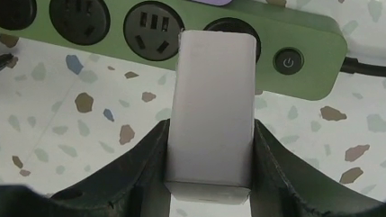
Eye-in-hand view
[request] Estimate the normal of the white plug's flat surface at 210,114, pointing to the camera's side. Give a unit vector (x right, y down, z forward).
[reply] [-0.05, -0.34, -0.94]
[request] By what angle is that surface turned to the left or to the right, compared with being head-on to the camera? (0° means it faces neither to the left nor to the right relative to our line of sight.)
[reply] 0 degrees.
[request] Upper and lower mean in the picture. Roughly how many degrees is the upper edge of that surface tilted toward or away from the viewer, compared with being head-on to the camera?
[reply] 19 degrees away.
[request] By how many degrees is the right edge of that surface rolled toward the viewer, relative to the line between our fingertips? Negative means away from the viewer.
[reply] 0
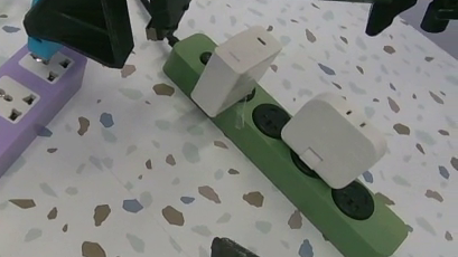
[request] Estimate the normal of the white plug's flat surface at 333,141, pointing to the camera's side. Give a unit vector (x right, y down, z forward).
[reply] [-0.60, 0.37, -0.71]
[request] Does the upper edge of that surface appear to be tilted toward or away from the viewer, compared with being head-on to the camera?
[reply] Toward.
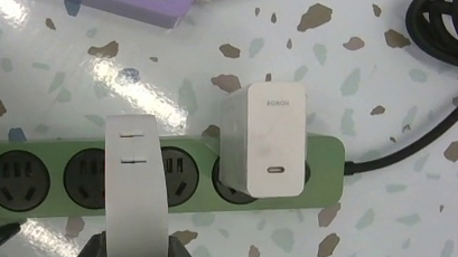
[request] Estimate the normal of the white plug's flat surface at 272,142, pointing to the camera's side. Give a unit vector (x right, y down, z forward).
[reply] [0.25, -0.02, -0.97]
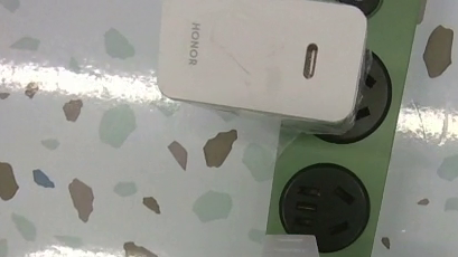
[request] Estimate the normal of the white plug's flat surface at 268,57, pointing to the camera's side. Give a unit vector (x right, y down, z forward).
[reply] [-0.25, -0.03, -0.97]
